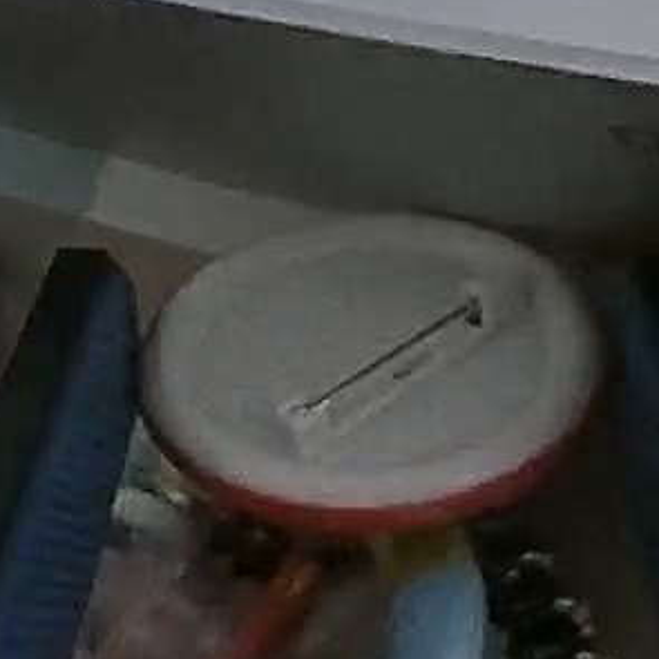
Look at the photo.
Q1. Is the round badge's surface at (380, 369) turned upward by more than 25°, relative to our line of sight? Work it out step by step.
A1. Normal (right, down, forward): [-0.07, -0.75, -0.66]
Result: Yes

